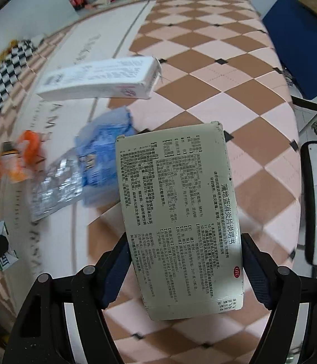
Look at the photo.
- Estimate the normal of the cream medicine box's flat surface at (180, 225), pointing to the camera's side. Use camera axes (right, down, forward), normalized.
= (-0.16, -0.09, -0.98)
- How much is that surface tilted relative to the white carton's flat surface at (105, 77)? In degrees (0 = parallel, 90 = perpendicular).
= 5 degrees.
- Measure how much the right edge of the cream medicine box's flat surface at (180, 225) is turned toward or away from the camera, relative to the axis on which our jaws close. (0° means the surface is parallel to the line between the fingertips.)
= Toward the camera by 1 degree.
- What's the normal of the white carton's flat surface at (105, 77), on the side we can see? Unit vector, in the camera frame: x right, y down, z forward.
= (-0.22, -0.15, -0.96)
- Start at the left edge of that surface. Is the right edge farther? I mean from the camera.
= No.
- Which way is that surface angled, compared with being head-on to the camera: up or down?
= Up.
